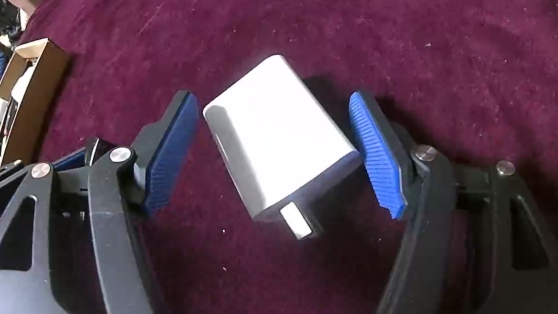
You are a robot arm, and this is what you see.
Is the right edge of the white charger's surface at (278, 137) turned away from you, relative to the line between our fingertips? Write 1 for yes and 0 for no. 0
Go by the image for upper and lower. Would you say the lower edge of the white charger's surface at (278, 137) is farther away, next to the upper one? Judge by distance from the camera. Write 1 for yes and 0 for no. 0
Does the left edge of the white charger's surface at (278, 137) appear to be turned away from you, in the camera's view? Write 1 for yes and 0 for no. 1
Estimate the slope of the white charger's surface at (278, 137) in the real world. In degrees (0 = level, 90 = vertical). 3 degrees.
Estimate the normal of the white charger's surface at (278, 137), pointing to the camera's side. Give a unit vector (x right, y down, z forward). (-0.42, -0.24, -0.88)
